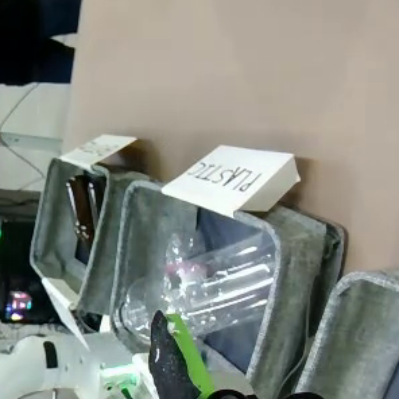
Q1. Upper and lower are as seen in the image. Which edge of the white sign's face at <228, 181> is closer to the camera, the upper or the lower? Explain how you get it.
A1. Normal (right, down, forward): [-0.38, -0.80, -0.47]
Result: The lower edge

